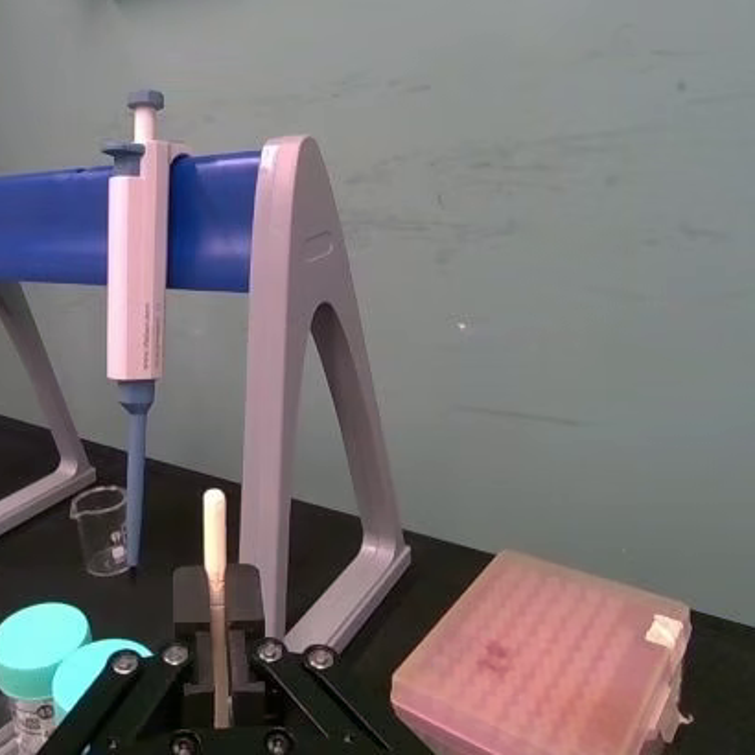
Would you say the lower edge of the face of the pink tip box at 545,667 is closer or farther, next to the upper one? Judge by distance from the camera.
closer

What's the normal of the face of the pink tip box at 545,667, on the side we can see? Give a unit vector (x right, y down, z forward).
(-0.04, -0.93, -0.36)

